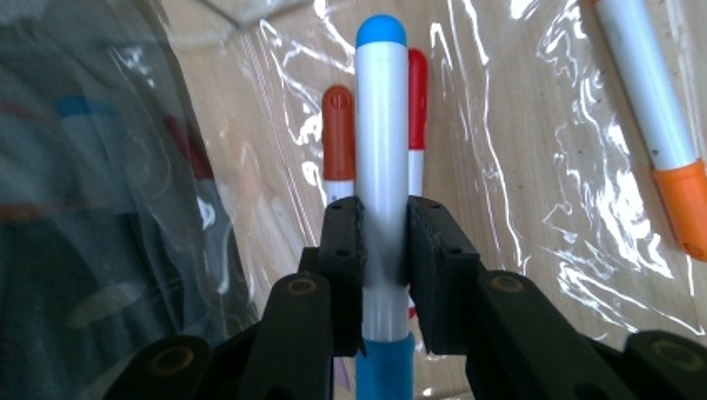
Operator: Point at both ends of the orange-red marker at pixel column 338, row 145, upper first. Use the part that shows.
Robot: column 336, row 85 and column 341, row 202
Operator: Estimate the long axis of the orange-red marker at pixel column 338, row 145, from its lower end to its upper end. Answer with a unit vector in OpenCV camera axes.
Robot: x=-0.04, y=-0.99, z=-0.10
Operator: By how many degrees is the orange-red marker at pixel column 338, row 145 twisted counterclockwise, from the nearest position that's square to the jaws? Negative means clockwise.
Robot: 3
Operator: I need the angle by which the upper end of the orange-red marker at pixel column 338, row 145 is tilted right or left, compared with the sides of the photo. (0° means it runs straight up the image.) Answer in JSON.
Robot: {"direction": "left", "degrees": 2}
